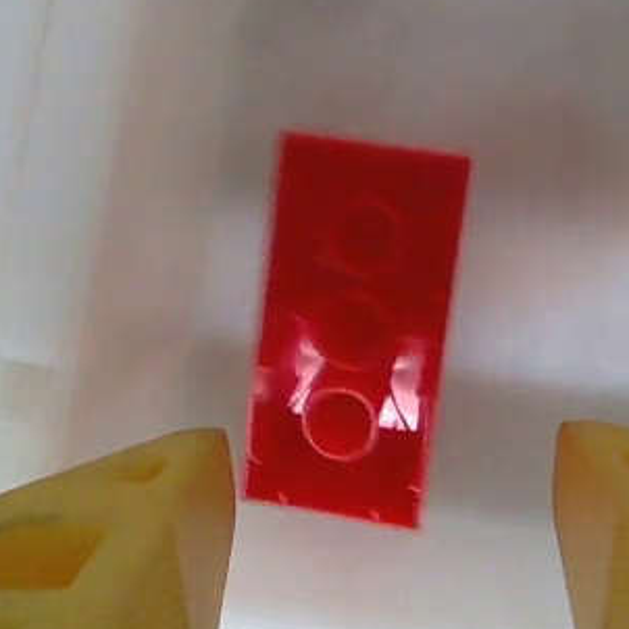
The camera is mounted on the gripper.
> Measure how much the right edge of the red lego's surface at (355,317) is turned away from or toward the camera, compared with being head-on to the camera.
2° toward
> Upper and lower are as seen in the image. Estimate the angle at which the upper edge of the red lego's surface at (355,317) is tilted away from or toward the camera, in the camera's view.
4° toward
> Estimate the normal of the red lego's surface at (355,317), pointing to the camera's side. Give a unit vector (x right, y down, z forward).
x=-0.08, y=0.06, z=-0.99
